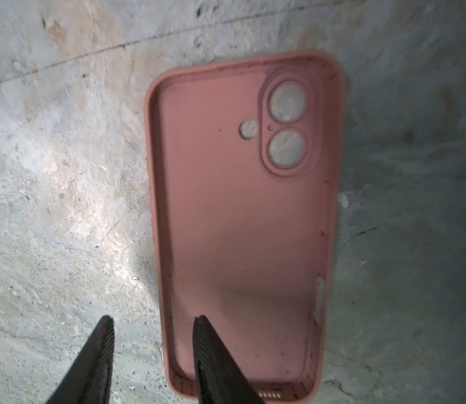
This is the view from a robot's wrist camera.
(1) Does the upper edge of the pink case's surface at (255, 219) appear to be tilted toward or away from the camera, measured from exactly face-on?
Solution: toward the camera
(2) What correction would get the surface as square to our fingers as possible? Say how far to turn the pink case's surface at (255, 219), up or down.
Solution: turn it down by 14°
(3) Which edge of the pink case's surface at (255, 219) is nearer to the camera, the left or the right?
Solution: the left edge
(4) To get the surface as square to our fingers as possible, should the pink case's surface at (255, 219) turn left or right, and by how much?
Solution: turn it right by 8°
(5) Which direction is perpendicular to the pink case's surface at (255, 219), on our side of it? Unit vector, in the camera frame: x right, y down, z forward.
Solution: [0.21, 0.23, -0.95]
